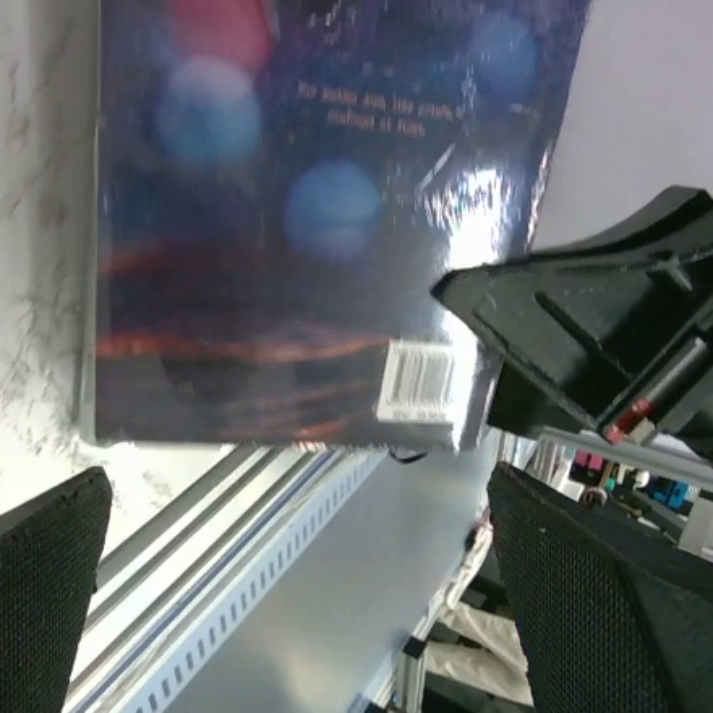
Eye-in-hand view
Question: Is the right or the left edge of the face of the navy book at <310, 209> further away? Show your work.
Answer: Normal (right, down, forward): [0.32, 0.32, -0.89]
Result: right

